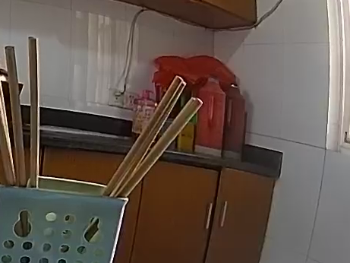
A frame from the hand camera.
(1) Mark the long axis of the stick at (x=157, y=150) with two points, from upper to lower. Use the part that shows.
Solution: (x=198, y=98) and (x=115, y=201)
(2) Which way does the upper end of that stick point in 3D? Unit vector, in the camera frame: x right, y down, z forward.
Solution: [0.64, -0.76, -0.07]
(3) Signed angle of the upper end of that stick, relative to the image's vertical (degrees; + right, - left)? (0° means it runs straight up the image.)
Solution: 39
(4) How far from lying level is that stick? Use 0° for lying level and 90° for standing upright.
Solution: 58 degrees
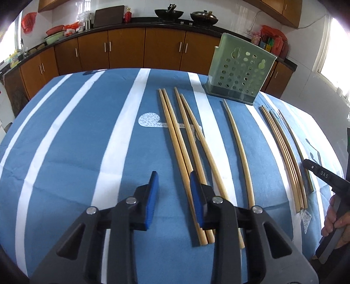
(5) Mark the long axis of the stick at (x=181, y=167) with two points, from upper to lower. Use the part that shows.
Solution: (x=160, y=88) and (x=202, y=245)
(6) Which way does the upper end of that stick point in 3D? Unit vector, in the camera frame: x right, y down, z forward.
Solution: [-0.21, -0.78, 0.59]
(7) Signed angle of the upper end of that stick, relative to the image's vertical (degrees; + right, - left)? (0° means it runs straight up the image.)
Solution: -15
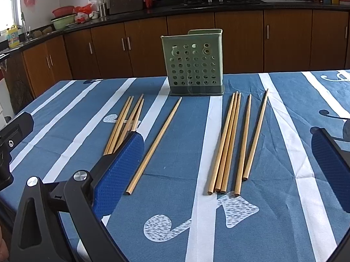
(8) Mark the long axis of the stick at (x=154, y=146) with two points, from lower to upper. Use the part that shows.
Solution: (x=128, y=194) and (x=182, y=97)
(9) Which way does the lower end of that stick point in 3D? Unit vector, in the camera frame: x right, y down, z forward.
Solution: [-0.32, 0.62, -0.71]
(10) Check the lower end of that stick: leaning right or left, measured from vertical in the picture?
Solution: Left
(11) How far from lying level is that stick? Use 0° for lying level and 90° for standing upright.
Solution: 0 degrees
